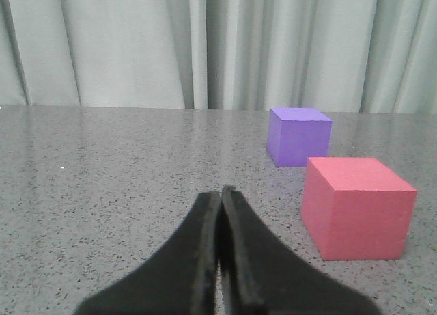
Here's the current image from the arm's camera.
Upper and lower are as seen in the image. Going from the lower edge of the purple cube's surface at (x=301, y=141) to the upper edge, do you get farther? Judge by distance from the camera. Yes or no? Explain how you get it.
Normal (right, down, forward): x=0.07, y=0.39, z=-0.92
Result: no
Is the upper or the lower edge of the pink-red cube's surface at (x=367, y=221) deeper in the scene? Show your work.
Normal (right, down, forward): x=0.03, y=0.38, z=-0.92
Result: lower
